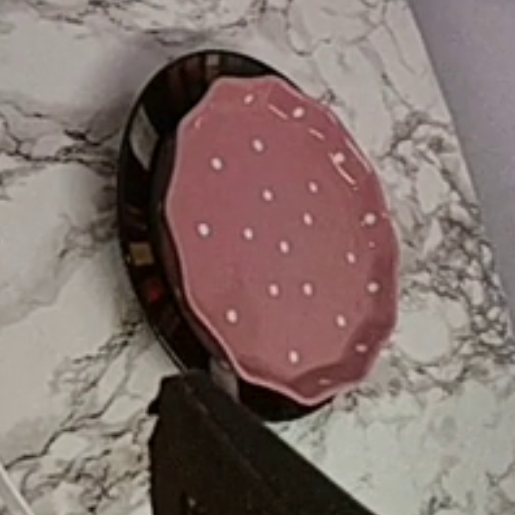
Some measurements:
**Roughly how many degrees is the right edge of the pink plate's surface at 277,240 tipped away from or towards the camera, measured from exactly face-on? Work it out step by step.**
Normal (right, down, forward): [0.70, -0.26, -0.67]
Result: 47 deg away from the camera

